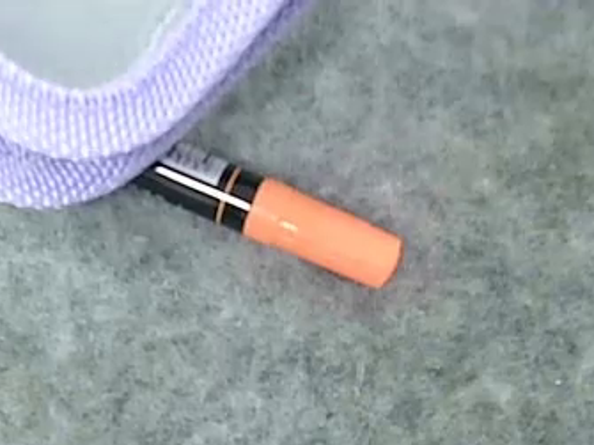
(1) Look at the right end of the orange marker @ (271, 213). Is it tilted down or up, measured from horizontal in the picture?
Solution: down
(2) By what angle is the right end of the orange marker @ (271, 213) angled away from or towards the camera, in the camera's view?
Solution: 12 deg towards
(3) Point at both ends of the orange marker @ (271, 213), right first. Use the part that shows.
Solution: (395, 269) and (144, 154)
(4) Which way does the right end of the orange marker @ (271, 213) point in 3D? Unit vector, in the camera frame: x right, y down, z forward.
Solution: x=0.90, y=0.40, z=-0.17
